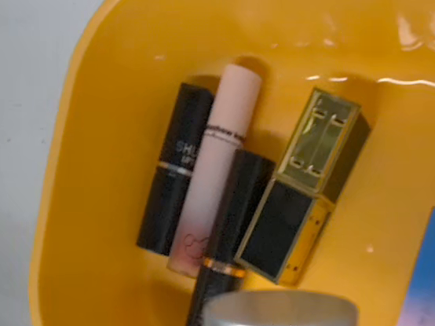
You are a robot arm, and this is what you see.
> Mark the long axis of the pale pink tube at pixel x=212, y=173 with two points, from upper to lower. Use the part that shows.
x=245, y=67 and x=180, y=273
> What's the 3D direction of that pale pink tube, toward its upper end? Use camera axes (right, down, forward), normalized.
(0.33, -0.94, 0.08)
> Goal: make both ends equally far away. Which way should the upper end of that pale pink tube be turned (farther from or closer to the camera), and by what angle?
turn it closer to the camera by 4 degrees
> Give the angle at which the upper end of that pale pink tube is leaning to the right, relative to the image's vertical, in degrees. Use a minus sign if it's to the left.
17
